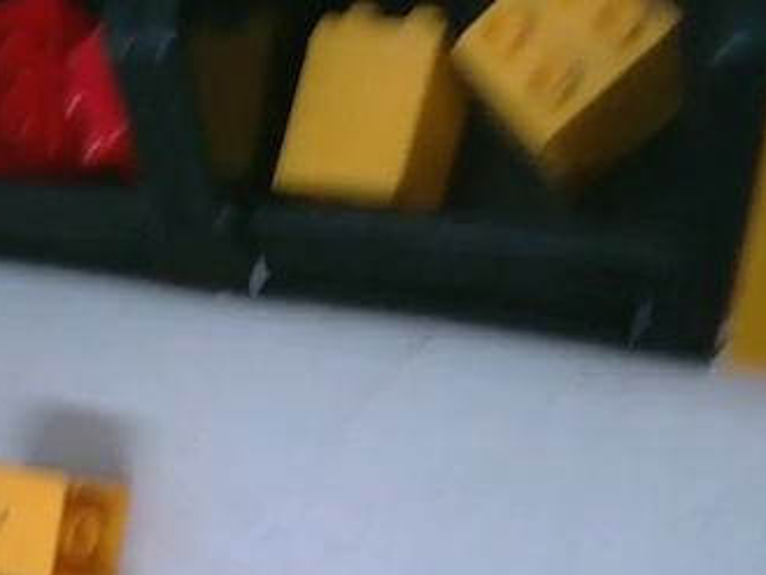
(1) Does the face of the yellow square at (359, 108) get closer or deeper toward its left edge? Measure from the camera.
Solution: deeper
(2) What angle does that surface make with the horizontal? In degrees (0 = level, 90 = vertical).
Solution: 3°
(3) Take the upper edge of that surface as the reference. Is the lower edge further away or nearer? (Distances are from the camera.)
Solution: nearer
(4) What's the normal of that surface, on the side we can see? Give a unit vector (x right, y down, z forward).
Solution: x=-0.29, y=-0.29, z=-0.91
